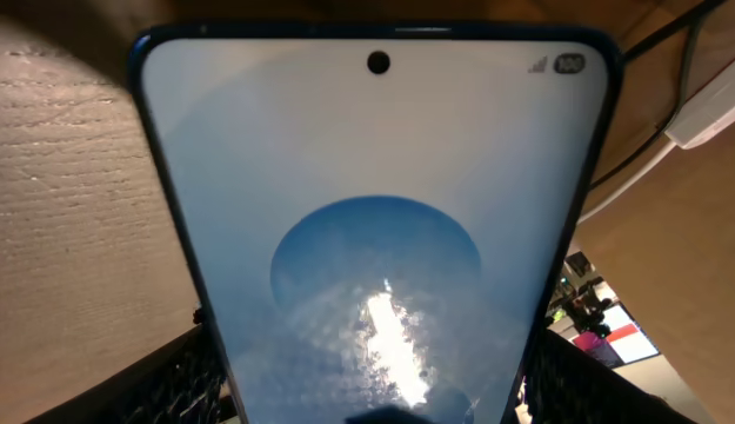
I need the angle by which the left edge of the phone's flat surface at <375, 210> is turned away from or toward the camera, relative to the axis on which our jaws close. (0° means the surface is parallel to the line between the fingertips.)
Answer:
Toward the camera by 2 degrees.
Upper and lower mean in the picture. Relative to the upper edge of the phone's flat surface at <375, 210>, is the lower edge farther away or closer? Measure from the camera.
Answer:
Farther away.
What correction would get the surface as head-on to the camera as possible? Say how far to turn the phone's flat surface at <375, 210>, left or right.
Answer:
Turn it left by 1 degree.
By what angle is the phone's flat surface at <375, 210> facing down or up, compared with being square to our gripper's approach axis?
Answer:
Down by 3 degrees.
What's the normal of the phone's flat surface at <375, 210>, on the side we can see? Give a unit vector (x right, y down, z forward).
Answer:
(0.00, 0.48, -0.88)
